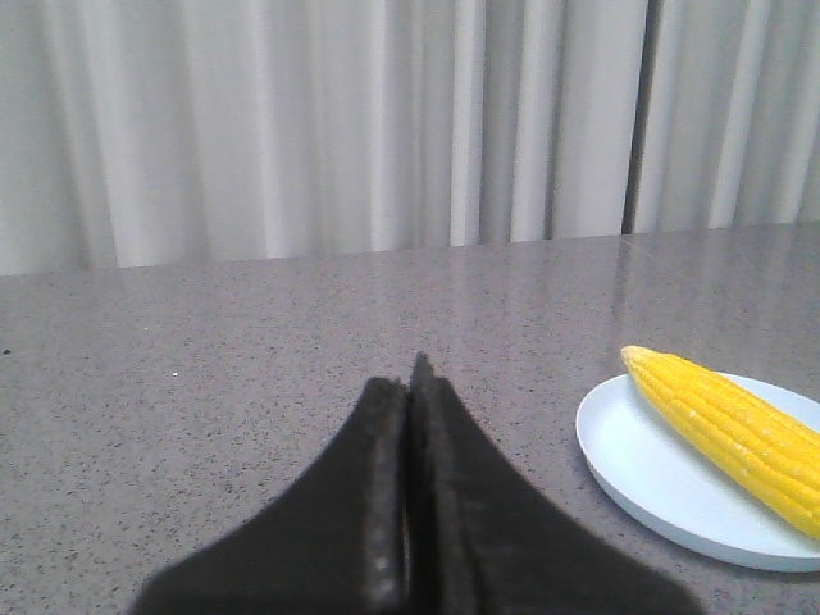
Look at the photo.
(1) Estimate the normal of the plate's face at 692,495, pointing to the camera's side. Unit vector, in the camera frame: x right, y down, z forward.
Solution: [-0.01, -0.91, -0.41]
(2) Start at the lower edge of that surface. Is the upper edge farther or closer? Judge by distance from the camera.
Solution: Farther
